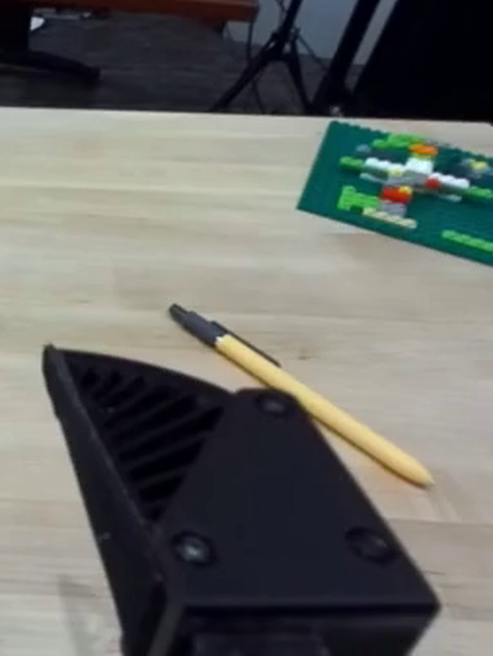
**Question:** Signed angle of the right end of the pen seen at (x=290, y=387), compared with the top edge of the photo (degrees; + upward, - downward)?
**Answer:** -35

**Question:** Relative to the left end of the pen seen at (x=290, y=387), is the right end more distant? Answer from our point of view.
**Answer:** nope

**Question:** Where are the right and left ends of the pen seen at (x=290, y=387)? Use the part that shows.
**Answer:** (x=430, y=484) and (x=172, y=305)

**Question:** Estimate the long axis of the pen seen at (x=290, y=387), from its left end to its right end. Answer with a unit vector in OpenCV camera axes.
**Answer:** x=0.77, y=0.58, z=-0.27

